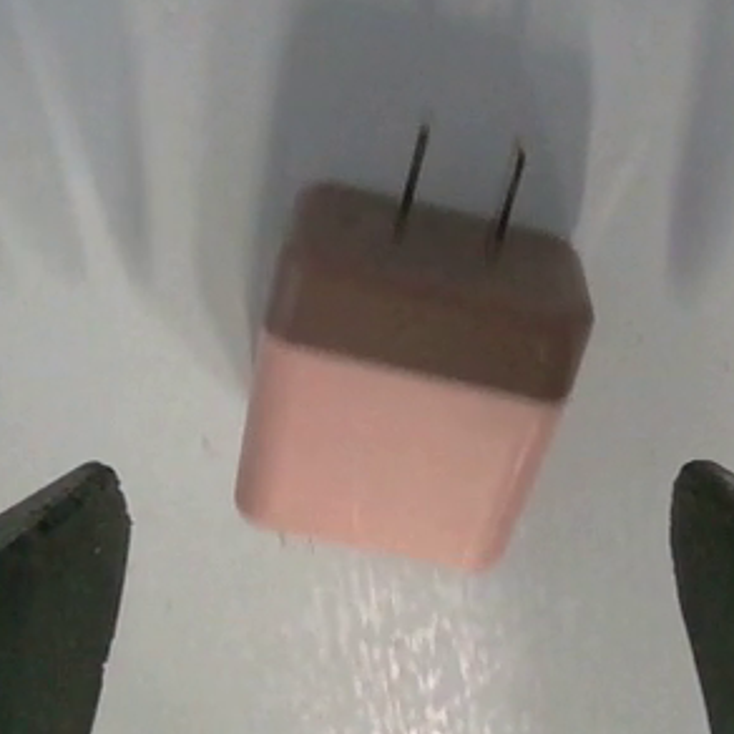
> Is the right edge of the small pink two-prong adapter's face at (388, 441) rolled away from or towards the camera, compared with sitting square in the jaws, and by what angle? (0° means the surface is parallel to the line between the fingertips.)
5 degrees towards
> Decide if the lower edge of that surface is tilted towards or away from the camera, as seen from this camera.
Away
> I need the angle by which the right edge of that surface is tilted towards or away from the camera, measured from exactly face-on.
7 degrees towards
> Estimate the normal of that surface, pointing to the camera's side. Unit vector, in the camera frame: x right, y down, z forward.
[-0.12, 0.52, -0.85]
